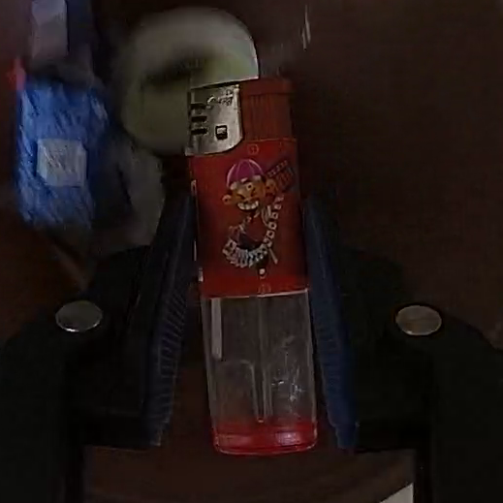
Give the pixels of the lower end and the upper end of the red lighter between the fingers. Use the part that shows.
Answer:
(268, 454) and (237, 79)
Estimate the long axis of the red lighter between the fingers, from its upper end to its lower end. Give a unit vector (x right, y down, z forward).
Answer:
(0.08, 1.00, 0.00)
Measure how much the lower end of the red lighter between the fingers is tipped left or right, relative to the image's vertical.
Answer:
5° right
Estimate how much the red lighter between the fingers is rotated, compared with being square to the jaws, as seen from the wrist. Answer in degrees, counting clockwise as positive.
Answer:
-6
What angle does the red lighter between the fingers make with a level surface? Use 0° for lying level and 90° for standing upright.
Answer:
12°
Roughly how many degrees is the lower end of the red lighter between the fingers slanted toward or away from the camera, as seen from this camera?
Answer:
2° away
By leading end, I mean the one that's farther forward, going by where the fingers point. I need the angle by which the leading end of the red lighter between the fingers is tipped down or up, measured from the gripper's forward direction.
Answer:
56° up
